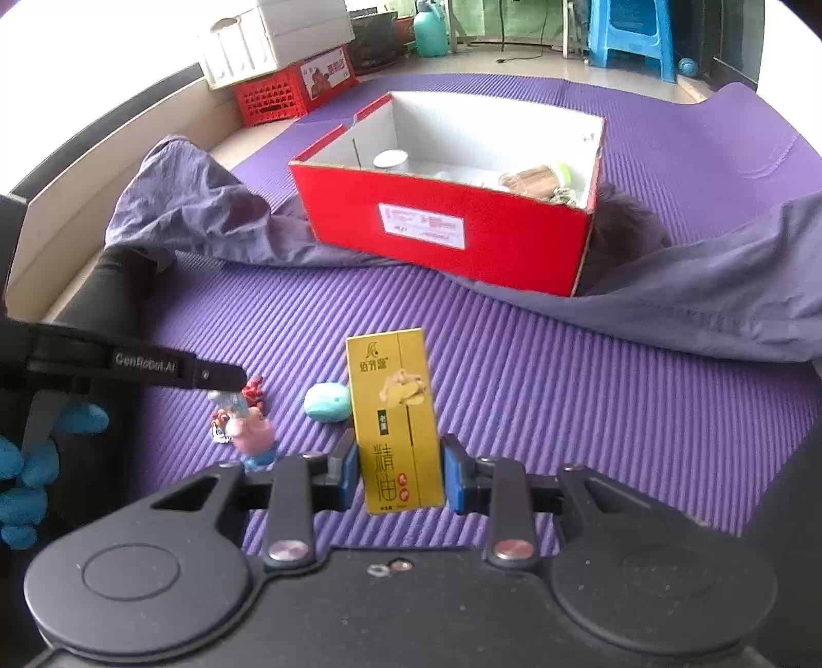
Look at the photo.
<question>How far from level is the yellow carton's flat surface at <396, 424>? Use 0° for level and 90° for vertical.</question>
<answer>27 degrees</answer>
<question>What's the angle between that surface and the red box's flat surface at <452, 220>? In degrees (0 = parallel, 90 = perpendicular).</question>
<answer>73 degrees</answer>
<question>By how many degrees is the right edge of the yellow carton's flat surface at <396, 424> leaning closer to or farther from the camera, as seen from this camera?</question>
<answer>Closer by 5 degrees</answer>
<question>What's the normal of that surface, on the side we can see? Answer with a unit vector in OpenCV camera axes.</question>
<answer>x=-0.05, y=-0.22, z=-0.97</answer>
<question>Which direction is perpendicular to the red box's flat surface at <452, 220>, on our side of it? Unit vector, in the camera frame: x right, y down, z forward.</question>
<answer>x=-0.44, y=0.78, z=-0.45</answer>
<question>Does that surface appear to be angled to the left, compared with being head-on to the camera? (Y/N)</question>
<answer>Y</answer>
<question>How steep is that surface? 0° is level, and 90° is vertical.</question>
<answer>85 degrees</answer>
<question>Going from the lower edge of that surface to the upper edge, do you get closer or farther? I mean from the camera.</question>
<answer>Closer</answer>
